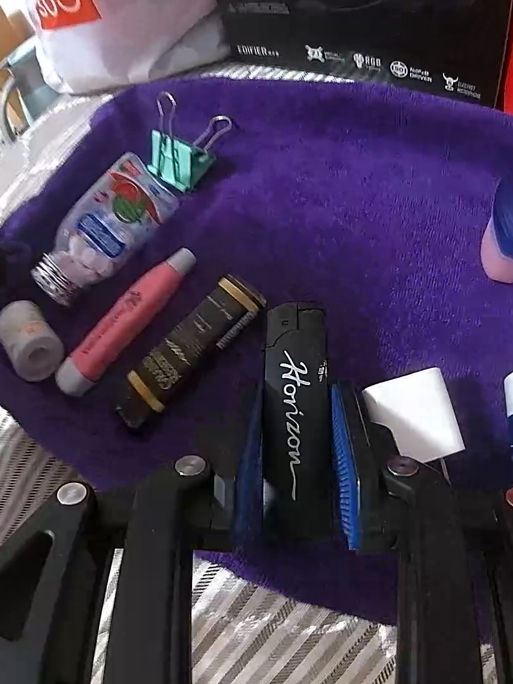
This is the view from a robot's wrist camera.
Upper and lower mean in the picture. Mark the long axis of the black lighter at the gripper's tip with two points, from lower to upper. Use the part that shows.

298,537 and 293,302

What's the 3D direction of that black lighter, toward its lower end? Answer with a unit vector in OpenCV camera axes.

x=-0.02, y=0.92, z=-0.39

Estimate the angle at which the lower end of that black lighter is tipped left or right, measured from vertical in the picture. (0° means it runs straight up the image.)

1° right

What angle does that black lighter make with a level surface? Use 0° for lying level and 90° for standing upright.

2°

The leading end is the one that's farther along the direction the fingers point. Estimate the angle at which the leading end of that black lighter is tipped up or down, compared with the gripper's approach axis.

45° up

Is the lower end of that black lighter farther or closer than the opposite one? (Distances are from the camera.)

closer

